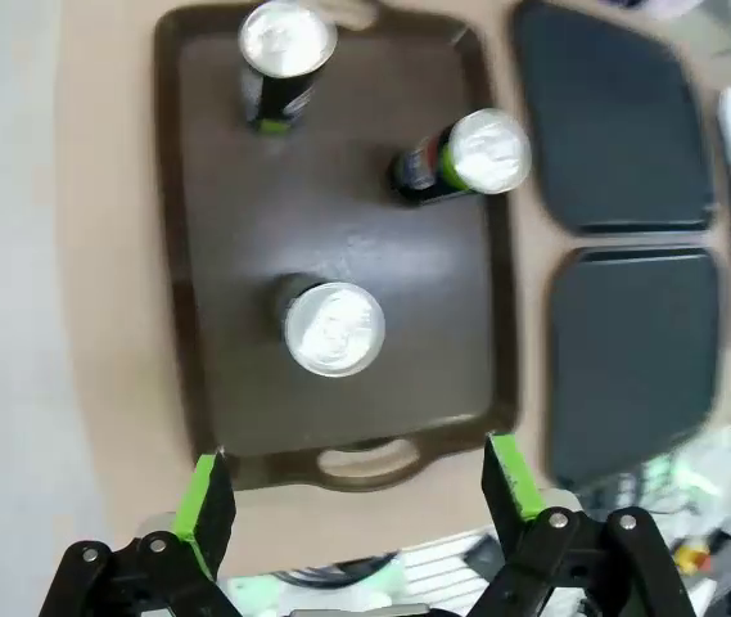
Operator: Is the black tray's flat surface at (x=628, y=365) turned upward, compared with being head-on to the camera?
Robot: No.
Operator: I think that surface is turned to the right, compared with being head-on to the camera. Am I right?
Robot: Yes.
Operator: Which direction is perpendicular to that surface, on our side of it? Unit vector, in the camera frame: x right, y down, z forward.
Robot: x=0.28, y=0.09, z=-0.96
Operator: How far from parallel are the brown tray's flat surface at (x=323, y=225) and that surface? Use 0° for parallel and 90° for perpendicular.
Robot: 0 deg.
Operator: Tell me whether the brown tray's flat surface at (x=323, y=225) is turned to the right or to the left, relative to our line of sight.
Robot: Right.
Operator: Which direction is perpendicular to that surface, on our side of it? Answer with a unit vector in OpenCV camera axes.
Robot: x=0.29, y=0.09, z=-0.95
